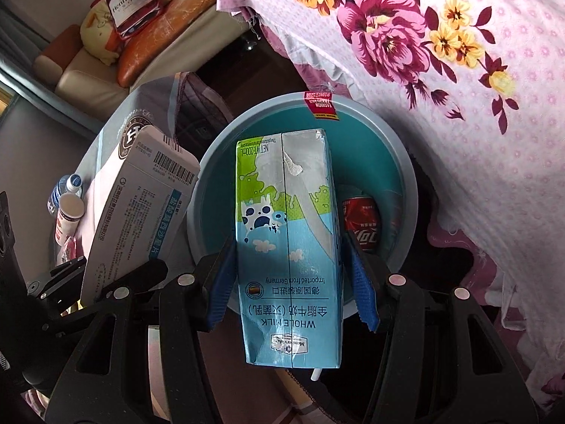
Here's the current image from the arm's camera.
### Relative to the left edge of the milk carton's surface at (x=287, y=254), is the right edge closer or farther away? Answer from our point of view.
Closer.

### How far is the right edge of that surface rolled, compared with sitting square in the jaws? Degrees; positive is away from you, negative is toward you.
-13

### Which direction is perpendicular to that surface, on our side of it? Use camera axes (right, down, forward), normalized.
x=-0.27, y=-0.13, z=-0.95

